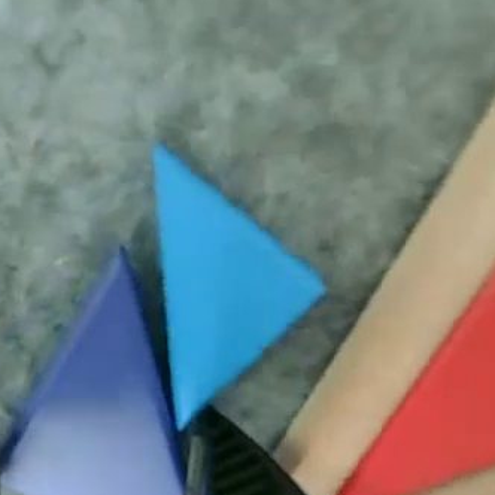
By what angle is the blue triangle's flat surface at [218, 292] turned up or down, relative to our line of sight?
down by 17 deg
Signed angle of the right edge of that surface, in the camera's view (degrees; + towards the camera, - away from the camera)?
-10
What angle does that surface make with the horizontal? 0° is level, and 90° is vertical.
3 deg
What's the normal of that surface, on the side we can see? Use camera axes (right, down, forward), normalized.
[0.21, 0.22, -0.95]
